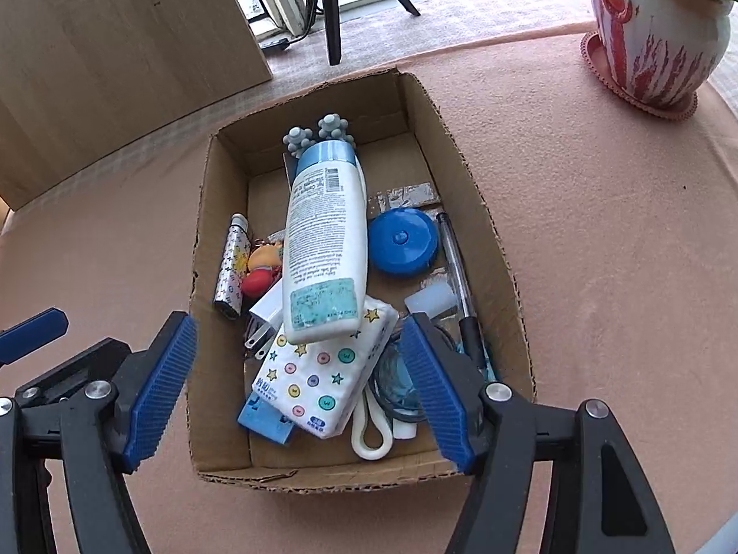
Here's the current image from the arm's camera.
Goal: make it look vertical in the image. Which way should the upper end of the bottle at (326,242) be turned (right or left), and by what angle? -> Turn it left by 2 degrees
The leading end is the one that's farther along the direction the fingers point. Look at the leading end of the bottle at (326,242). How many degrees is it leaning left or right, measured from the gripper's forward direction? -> Right by 6 degrees
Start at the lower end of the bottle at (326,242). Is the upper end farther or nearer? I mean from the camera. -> Farther
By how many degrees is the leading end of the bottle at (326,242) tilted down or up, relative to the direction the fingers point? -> Up by 32 degrees
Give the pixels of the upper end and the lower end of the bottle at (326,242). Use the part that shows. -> (330,139) and (321,345)
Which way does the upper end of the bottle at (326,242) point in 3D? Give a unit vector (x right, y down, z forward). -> [-0.04, -0.82, 0.57]
